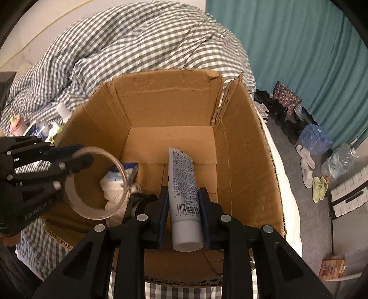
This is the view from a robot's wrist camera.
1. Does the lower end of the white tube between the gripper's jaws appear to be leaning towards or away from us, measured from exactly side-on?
towards us
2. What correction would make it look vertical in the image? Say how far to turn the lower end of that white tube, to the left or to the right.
turn it to the left by 5 deg
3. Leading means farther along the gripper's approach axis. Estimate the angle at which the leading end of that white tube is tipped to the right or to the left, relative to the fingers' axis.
to the left by 4 deg
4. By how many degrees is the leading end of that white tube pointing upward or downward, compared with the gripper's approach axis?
upward by 20 deg
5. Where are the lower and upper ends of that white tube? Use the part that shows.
(188,251) and (178,146)
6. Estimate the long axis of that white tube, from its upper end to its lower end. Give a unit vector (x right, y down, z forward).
x=0.07, y=0.55, z=-0.83
